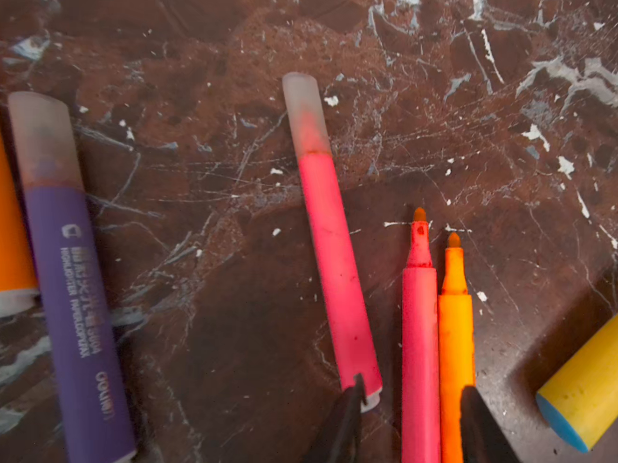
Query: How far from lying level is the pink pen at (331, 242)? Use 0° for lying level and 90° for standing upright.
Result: 1°
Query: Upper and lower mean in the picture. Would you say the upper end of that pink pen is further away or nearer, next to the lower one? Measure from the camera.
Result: Further away
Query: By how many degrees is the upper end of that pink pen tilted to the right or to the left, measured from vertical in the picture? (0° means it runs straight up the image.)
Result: Left by 12°
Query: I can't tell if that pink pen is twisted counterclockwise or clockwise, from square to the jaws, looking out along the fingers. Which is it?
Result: CCW
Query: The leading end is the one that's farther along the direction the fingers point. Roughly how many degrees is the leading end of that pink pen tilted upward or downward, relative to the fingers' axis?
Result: Up by 54°
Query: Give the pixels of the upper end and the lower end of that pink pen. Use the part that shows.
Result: (296, 72) and (367, 410)
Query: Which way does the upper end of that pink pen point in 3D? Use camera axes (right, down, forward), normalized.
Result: x=-0.20, y=-0.96, z=0.22
